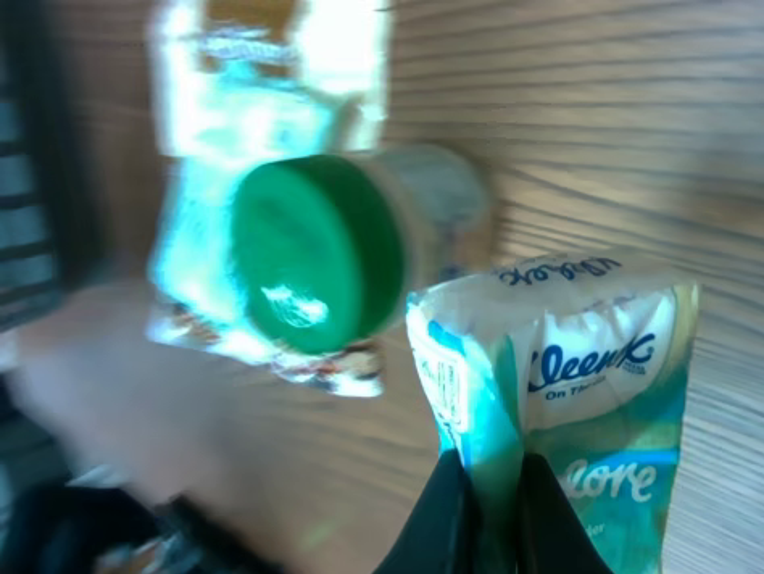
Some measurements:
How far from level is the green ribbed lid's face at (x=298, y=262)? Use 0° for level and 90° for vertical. 1°
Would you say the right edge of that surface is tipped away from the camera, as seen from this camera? no
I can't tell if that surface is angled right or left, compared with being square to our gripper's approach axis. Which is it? left
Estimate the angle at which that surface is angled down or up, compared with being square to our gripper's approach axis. 5° up
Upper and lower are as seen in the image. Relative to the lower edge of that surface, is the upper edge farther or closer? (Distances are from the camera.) closer
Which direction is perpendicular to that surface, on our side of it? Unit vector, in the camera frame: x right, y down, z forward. (-0.69, 0.28, -0.67)
